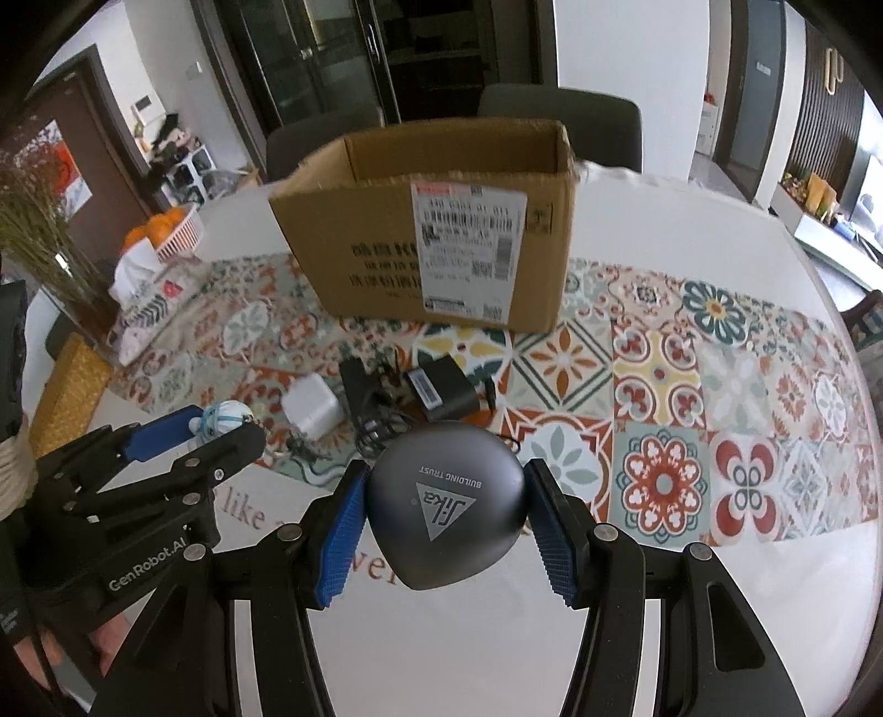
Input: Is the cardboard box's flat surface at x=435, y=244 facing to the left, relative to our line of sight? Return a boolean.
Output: true
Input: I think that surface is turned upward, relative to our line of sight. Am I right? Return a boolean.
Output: false
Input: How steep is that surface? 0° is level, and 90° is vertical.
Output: 89 degrees
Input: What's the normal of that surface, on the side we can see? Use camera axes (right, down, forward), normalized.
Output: [-0.23, 0.81, -0.53]
